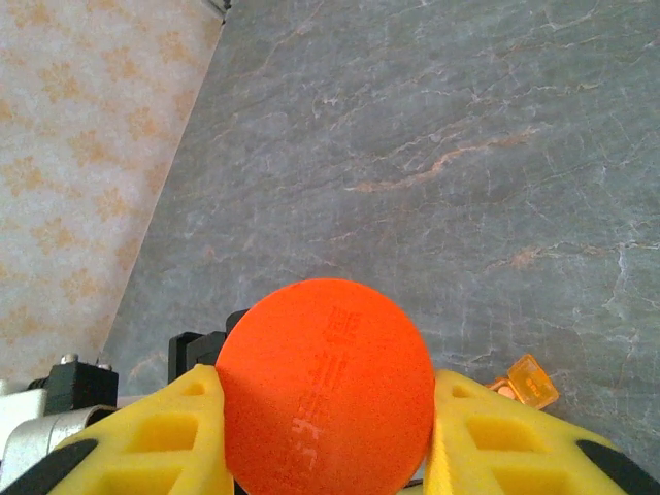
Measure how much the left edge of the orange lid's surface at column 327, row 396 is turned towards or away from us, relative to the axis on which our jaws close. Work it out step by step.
Normal (right, down, forward): x=-0.01, y=-0.40, z=-0.92
Line between the fingertips: x=1.00, y=0.00, z=-0.01
Result: 0 deg
